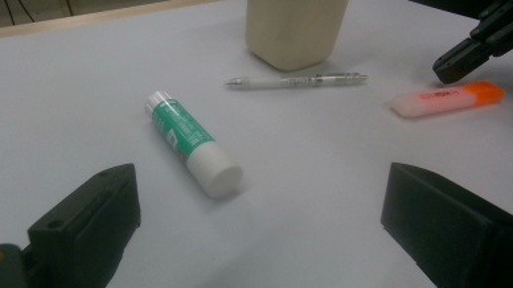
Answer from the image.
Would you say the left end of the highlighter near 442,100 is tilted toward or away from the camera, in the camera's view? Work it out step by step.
Ends: left 392,108; right 504,89
Axis, right to left (right, down, forward): (-0.94, 0.17, -0.30)
Result: Toward
